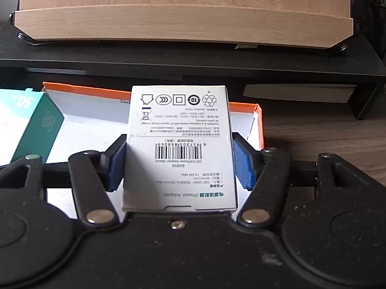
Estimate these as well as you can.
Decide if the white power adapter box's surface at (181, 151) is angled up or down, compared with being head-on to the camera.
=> up
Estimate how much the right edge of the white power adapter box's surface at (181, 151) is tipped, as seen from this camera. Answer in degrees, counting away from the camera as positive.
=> 0
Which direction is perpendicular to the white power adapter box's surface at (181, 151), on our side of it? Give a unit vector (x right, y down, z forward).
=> [0.04, -0.37, -0.93]
